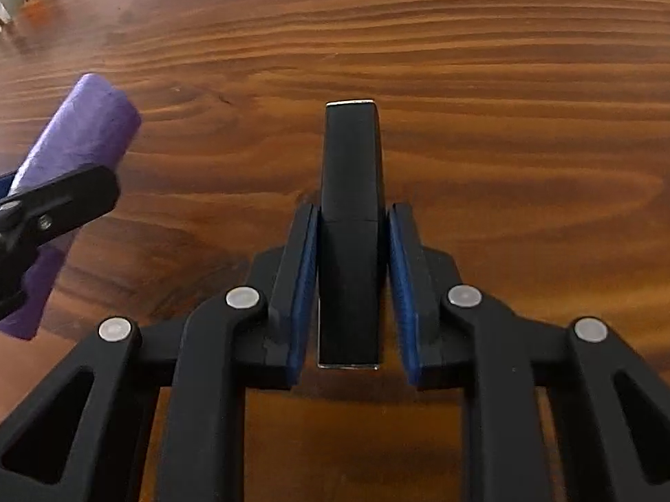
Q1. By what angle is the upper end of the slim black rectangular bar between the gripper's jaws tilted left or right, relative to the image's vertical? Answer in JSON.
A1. {"direction": "right", "degrees": 1}

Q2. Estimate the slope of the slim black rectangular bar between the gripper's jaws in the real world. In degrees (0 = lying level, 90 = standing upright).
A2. 7°

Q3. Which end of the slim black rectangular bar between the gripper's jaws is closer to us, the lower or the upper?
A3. lower

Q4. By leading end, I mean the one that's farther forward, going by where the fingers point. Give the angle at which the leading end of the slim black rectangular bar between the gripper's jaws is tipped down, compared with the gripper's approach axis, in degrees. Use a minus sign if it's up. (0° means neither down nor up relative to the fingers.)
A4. -40

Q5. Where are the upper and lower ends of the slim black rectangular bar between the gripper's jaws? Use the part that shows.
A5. (353, 99) and (350, 368)

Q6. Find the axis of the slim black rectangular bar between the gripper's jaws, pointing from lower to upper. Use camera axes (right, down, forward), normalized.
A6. x=0.03, y=-0.96, z=0.28

